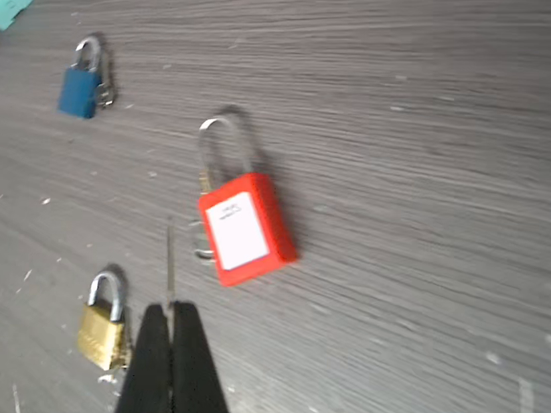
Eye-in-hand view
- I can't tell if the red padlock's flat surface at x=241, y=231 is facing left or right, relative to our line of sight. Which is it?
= left
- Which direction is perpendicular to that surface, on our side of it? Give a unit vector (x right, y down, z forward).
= [-0.46, -0.01, -0.89]
